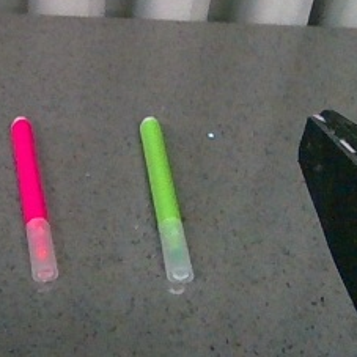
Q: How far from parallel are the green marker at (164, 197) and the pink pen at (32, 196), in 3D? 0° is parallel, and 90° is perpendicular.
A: 9 degrees
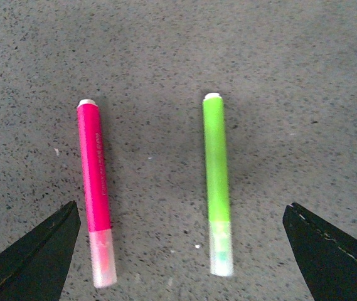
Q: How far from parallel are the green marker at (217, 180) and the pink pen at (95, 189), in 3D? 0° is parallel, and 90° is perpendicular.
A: 9 degrees
